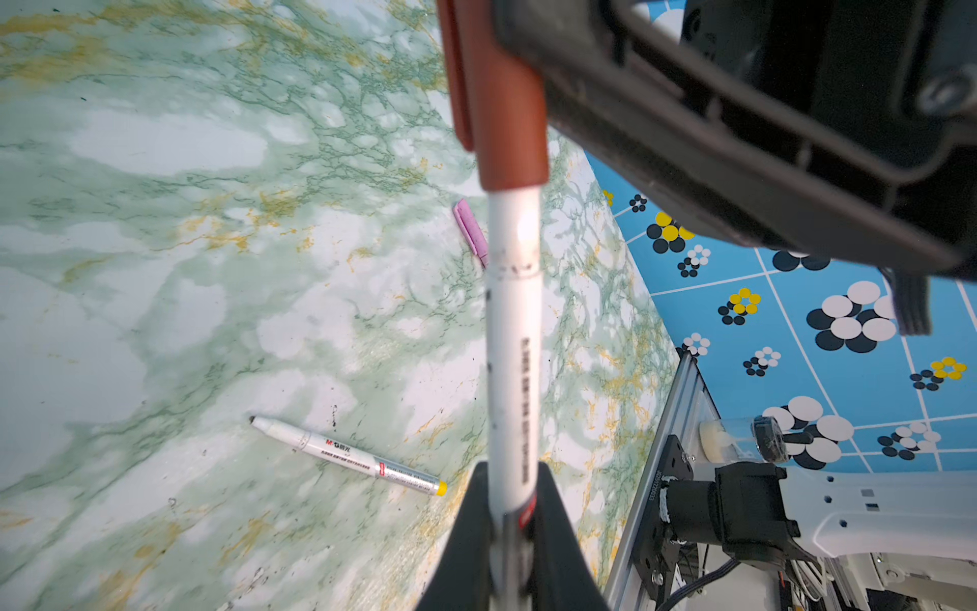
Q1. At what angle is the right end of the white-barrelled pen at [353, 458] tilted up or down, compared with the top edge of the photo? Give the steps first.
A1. Ends: right [446, 491]; left [248, 420]
Result: 20 degrees down

